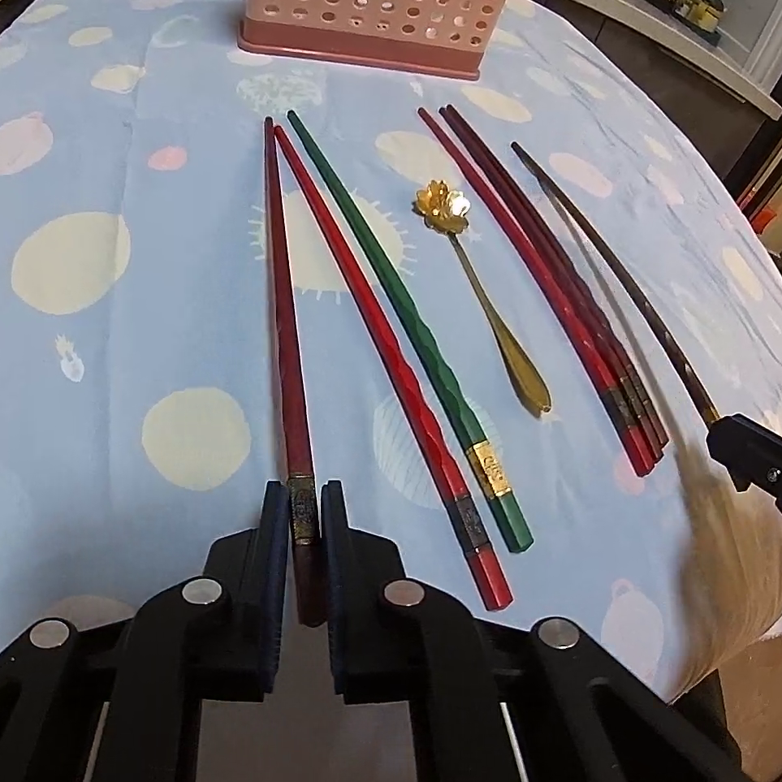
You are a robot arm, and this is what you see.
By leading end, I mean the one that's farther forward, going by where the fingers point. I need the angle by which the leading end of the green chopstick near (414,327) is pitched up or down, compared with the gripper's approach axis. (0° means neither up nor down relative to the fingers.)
Up by 46°.
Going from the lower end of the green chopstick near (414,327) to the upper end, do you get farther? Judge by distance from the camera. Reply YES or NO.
YES
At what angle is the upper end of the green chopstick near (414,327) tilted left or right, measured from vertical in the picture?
Left by 28°.
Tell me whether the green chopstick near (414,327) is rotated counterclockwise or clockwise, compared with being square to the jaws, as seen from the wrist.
Counterclockwise.
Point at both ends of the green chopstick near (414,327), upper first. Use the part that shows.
(288,111) and (523,551)
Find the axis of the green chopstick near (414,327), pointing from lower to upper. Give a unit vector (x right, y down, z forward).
x=-0.40, y=-0.85, z=0.33
